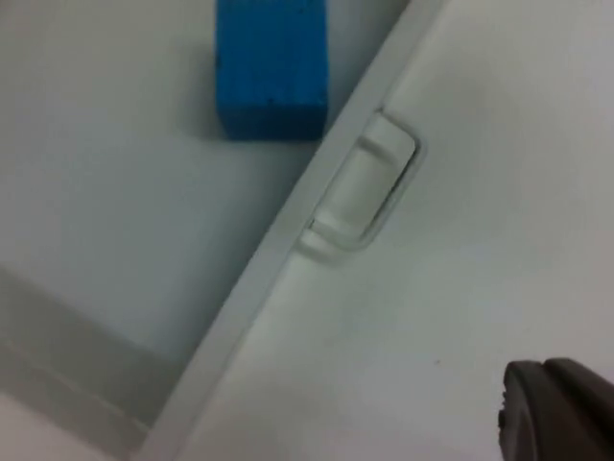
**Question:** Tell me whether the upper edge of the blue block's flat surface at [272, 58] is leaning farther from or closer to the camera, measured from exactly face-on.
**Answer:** Farther.

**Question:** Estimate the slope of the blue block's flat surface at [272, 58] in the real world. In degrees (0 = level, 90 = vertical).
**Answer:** 4°.

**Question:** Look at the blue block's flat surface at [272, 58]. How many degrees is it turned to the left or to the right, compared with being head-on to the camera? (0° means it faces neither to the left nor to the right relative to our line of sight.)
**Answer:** 4° left.

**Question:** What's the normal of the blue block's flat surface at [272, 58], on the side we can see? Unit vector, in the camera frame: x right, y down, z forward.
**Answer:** [-0.02, -0.18, -0.98]

